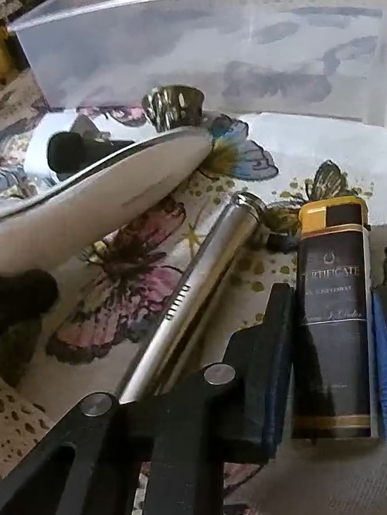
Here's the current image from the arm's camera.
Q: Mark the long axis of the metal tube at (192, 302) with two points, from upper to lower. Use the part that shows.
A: (254, 196) and (134, 409)
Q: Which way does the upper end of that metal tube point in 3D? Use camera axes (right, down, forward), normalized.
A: [0.49, -0.78, 0.39]
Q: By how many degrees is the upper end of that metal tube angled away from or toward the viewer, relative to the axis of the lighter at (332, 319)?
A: 4° toward the viewer.
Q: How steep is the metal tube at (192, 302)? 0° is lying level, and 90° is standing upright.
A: 1°.
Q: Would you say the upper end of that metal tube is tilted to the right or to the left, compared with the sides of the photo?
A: To the right.
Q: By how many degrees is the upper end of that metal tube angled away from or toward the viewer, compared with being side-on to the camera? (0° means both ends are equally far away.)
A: 19° away from the viewer.
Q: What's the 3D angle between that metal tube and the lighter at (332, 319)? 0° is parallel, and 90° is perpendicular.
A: 20°.
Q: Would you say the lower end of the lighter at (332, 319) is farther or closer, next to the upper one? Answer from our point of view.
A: Closer.
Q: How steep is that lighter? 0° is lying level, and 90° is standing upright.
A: 5°.
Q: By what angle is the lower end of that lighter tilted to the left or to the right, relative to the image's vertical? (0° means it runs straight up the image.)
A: 1° to the right.
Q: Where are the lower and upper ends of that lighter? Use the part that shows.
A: (333, 439) and (330, 197)
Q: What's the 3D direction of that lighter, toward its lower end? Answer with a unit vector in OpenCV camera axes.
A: [-0.17, 0.87, -0.46]
